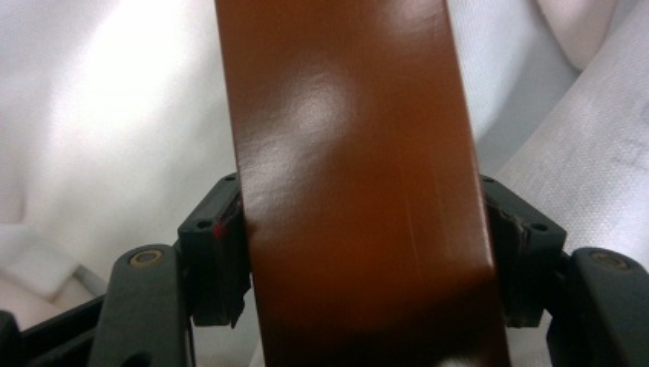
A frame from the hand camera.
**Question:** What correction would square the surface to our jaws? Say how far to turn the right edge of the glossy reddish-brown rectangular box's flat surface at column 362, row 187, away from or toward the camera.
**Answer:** turn it 6 degrees away from the camera

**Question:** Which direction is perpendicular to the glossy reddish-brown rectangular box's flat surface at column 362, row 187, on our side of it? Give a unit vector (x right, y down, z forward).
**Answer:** (-0.11, 0.00, -0.99)

